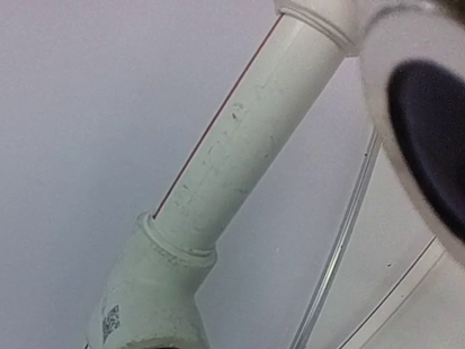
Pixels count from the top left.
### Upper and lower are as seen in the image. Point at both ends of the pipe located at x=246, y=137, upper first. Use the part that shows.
x=319, y=30 and x=174, y=245

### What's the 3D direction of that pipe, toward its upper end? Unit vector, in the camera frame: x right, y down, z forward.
x=0.54, y=-0.80, z=-0.24

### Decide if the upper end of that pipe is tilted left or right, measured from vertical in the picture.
Right.

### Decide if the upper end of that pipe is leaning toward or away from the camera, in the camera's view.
Toward the camera.

